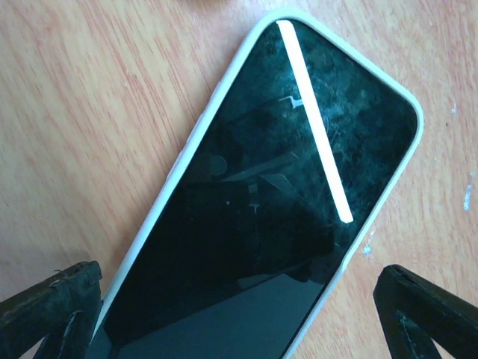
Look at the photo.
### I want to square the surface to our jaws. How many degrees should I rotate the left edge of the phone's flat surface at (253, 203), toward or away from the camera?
turn it away from the camera by 13°

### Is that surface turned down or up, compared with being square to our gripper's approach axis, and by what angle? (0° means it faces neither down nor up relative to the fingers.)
up by 15°

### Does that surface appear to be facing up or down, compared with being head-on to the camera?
down

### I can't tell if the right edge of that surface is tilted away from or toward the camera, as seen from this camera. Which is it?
away

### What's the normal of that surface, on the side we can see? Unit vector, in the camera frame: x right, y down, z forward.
x=0.22, y=0.20, z=-0.96

